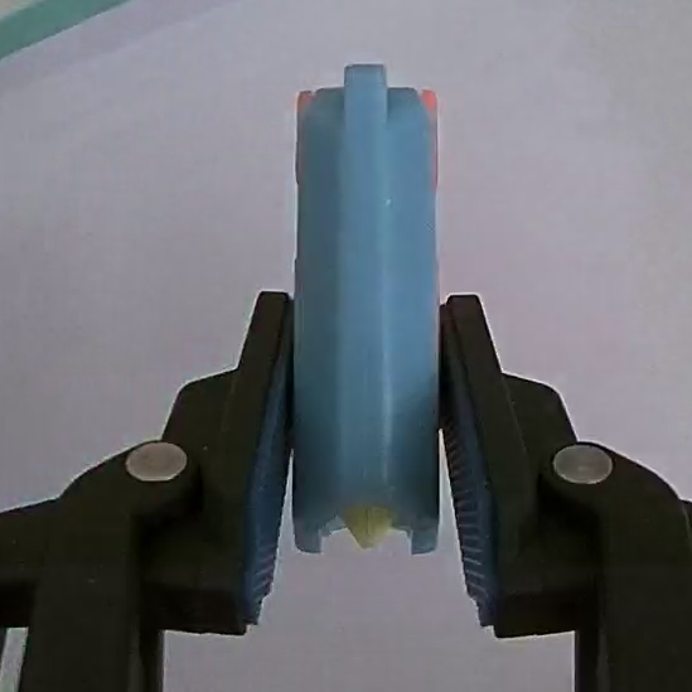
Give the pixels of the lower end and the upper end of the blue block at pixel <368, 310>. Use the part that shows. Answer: <361, 553> and <374, 66>
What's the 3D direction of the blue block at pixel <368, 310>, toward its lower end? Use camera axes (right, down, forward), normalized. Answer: x=-0.03, y=1.00, z=0.00
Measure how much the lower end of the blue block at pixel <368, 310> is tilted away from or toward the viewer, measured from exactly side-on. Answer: toward by 3°
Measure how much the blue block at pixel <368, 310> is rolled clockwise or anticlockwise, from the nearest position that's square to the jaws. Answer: clockwise by 2°
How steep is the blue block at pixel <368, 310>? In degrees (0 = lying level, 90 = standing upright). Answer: 7°
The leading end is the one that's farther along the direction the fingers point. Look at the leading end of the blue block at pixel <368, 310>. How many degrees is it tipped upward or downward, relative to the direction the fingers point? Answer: up by 58°
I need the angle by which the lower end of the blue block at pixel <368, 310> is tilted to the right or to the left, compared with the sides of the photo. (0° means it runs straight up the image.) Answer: left by 1°
